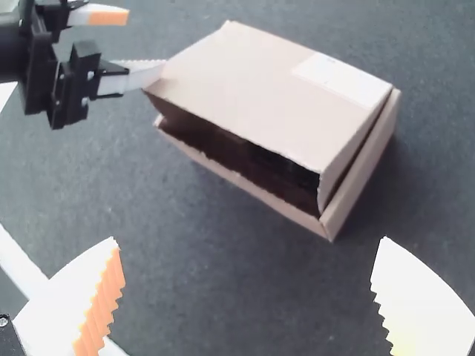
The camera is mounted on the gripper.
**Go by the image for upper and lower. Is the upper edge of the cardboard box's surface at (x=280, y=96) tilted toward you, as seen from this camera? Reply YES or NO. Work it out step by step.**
Normal (right, down, forward): [-0.08, -0.56, -0.83]
Result: NO

